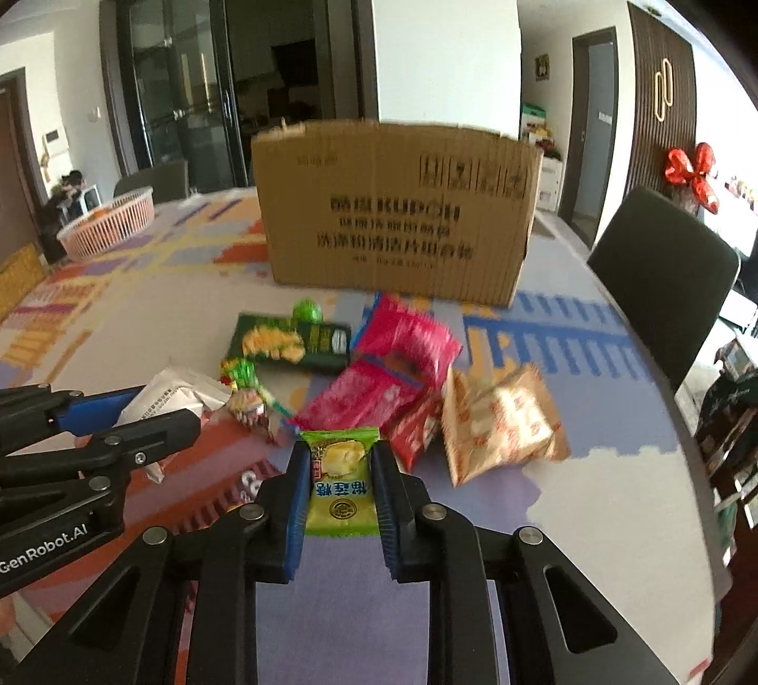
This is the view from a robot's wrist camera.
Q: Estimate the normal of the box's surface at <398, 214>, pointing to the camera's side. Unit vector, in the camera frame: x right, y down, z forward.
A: [-0.17, 0.68, -0.72]
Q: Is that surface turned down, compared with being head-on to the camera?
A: Yes
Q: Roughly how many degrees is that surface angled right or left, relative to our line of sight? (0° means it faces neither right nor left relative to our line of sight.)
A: Left by 6 degrees
